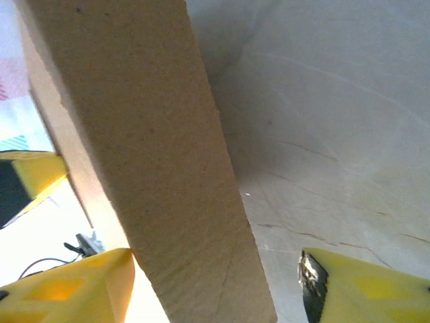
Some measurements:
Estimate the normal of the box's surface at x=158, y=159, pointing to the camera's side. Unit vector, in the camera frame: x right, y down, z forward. (0.51, 0.17, -0.85)
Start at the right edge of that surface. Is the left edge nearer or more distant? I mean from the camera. nearer
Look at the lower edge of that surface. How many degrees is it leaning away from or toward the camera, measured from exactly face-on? 10 degrees away from the camera
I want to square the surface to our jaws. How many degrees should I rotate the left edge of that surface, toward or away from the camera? turn it 30 degrees away from the camera
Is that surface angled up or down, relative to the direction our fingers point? up
